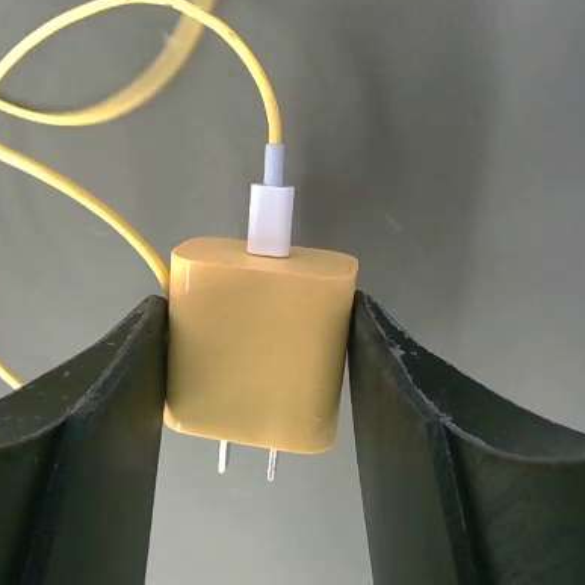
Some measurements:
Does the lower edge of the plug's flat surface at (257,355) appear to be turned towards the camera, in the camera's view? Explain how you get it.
Normal (right, down, forward): [-0.08, 0.24, -0.97]
Result: No

